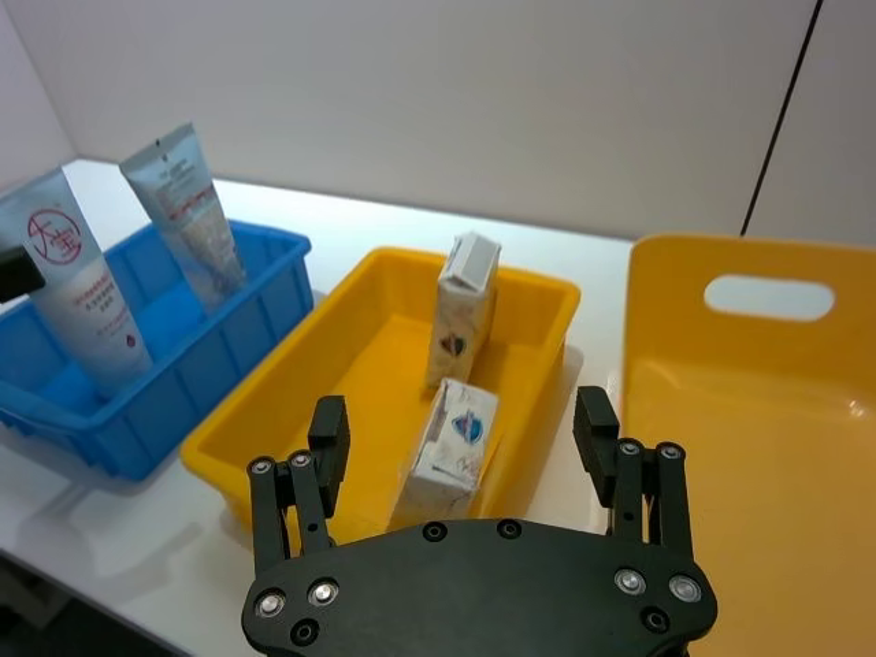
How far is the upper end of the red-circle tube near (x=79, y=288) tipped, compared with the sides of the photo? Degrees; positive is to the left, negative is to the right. 27
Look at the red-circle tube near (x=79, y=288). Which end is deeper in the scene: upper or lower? lower
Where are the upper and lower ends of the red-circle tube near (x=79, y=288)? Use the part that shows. (x=22, y=176) and (x=129, y=389)
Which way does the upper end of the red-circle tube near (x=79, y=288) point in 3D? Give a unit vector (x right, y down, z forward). [0.01, -0.77, -0.63]
